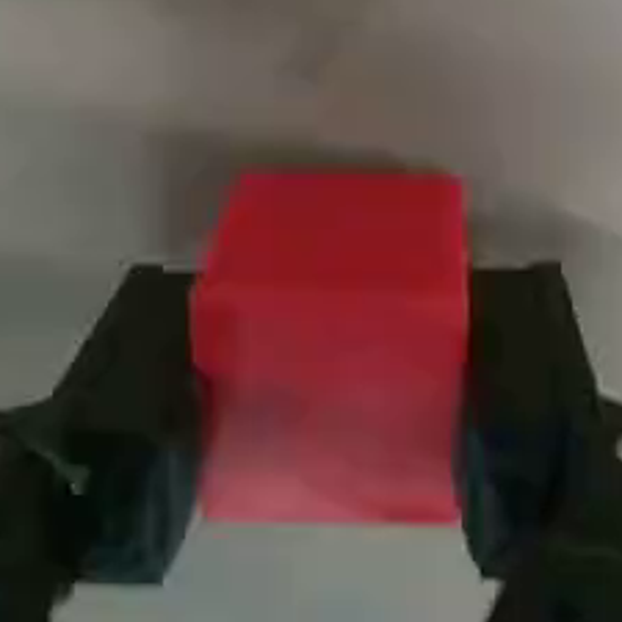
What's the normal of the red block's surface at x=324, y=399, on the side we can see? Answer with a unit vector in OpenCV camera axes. [-0.12, 0.52, -0.84]
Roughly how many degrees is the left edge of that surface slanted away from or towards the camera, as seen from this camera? 7 degrees away
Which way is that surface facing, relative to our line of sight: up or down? Down
